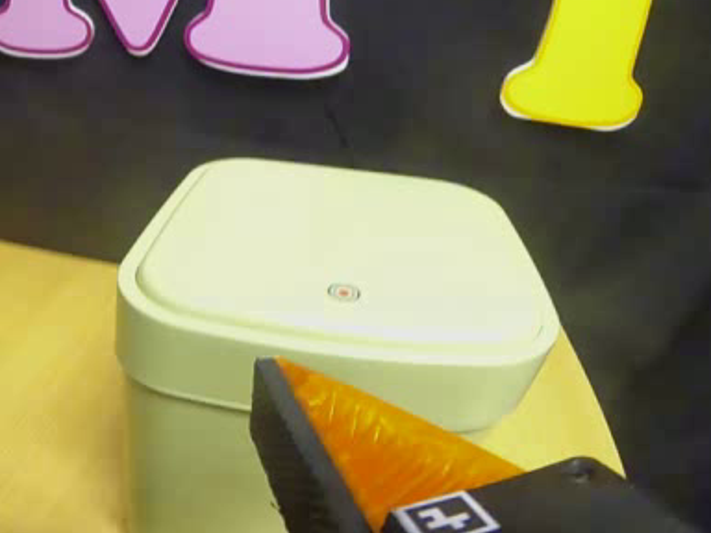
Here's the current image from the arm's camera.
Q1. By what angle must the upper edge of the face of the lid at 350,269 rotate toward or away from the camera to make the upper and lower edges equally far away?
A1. Turn it 58° toward the camera

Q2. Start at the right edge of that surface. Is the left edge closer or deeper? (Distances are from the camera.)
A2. Closer

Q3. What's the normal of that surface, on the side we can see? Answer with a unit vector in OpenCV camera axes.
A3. (0.19, -0.84, -0.52)

